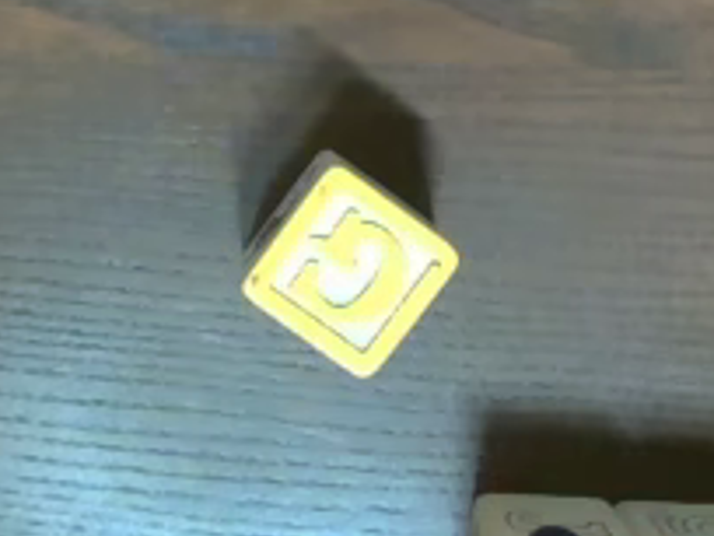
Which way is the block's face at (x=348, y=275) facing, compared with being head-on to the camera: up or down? down
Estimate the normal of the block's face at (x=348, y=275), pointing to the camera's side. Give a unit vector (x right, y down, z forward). [0.07, 0.18, -0.98]
